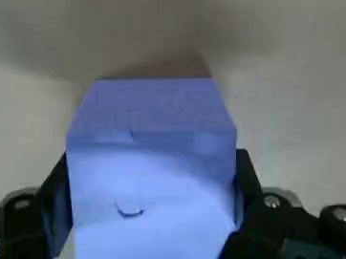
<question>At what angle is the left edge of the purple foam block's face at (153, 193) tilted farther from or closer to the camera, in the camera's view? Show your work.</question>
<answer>Normal (right, down, forward): x=0.06, y=0.40, z=-0.91
Result: 1° closer.</answer>
